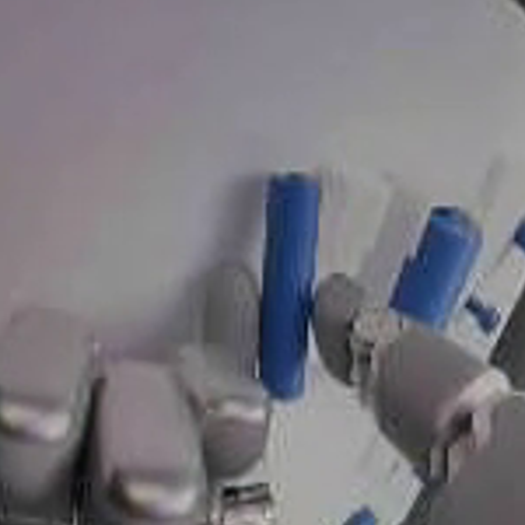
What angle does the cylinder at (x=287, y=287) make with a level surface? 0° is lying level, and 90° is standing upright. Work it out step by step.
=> Ends: upper (x=294, y=172); lower (x=280, y=400)
Axis, lower to upper (right, down, forward): [0.05, -0.93, -0.36]
Up: [0.56, 0.50, -0.66]
Result: 12 degrees
